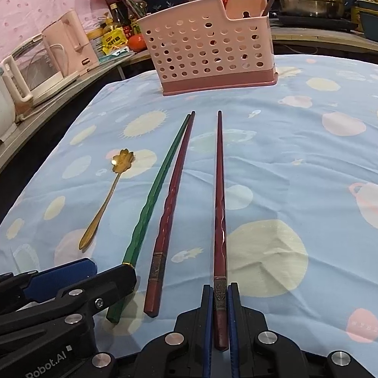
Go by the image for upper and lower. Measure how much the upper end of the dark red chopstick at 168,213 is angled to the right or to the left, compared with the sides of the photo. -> 12° right
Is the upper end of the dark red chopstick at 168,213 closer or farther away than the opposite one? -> farther away
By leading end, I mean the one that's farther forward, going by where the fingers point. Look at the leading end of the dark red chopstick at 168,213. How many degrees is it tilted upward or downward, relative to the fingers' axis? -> 39° up
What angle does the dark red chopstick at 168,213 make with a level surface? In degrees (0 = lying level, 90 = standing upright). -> 1°
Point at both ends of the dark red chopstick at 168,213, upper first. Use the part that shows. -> 193,111 and 150,316
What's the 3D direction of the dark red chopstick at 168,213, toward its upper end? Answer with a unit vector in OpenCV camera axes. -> x=0.11, y=-0.69, z=0.72
